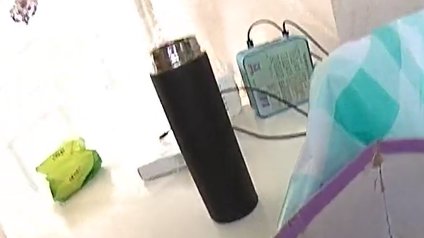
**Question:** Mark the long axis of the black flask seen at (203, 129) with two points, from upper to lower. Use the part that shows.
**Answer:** (172, 40) and (238, 219)

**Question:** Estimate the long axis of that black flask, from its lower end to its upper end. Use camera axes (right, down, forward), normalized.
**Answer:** (-0.33, -0.89, -0.33)

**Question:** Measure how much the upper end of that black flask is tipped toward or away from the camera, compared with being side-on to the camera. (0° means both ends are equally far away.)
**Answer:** 21 degrees toward.

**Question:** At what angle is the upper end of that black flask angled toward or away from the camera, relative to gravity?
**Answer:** 2 degrees away.

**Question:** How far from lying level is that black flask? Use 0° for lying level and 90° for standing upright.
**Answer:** 87 degrees.

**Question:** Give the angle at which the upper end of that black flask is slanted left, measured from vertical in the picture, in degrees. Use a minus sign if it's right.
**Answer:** 20

